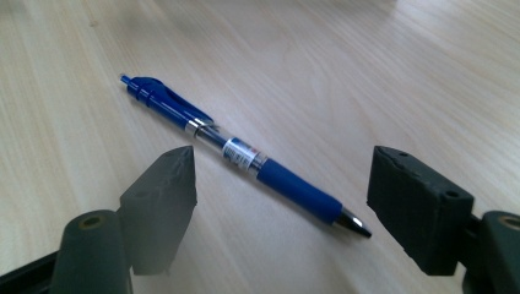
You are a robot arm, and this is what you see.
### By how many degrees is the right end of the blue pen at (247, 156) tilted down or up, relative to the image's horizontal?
34 degrees down

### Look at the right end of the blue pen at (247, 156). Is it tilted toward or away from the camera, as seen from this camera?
toward

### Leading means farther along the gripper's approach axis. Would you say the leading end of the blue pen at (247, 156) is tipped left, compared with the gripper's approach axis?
yep

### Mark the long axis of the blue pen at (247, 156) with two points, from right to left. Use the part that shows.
(368, 238) and (123, 73)

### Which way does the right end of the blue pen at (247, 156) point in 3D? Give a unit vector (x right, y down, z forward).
(0.81, 0.53, -0.25)

